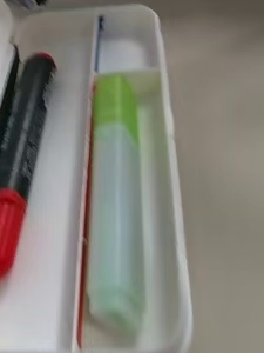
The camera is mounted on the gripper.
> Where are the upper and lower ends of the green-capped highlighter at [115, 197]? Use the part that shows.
[117, 74] and [113, 335]
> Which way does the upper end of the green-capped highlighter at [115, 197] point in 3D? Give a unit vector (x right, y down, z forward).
[-0.01, -0.87, 0.49]
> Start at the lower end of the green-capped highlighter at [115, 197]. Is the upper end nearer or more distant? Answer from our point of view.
More distant.
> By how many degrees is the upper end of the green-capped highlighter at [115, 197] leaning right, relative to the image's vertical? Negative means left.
1
